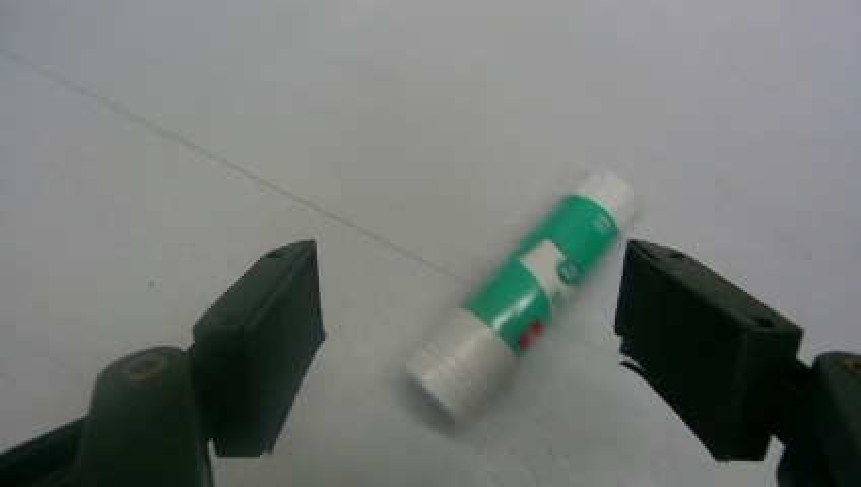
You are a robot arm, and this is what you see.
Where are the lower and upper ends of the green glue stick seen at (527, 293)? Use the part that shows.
(432, 400) and (624, 181)

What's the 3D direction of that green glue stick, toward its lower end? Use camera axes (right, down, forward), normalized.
[-0.68, 0.68, -0.27]

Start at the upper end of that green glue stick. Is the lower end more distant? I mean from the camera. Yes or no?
No

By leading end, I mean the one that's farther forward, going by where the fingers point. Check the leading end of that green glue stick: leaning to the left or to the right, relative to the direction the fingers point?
To the right

